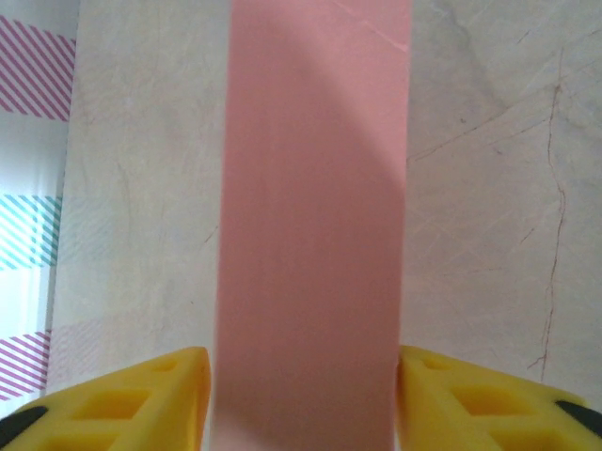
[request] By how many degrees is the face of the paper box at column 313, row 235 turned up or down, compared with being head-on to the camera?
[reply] 1 degree down
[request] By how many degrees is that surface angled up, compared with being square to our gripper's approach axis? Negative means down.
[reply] 26
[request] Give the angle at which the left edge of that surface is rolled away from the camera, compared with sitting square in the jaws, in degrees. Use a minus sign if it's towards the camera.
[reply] 3
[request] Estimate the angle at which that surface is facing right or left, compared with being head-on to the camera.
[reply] 0 degrees
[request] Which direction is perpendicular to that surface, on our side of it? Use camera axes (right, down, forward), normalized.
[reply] x=-0.03, y=0.00, z=-1.00
